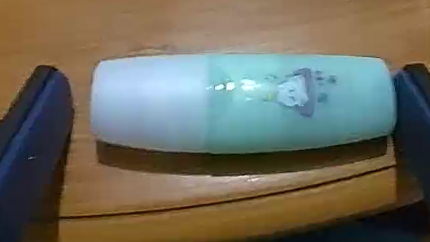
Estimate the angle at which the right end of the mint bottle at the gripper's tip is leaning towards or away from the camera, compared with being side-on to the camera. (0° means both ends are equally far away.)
Away by 5 degrees.
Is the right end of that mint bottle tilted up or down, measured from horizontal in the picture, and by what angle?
Up by 2 degrees.
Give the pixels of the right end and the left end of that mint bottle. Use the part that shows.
(395, 94) and (89, 105)
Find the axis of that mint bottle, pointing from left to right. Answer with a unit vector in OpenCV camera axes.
x=1.00, y=-0.03, z=0.02
